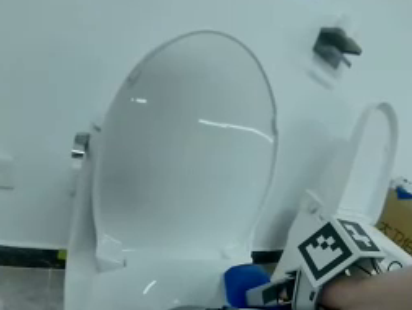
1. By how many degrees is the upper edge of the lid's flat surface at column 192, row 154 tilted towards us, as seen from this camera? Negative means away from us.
9
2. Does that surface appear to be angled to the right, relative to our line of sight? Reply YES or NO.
YES
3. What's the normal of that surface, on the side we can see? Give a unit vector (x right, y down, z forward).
[0.41, 0.14, -0.90]
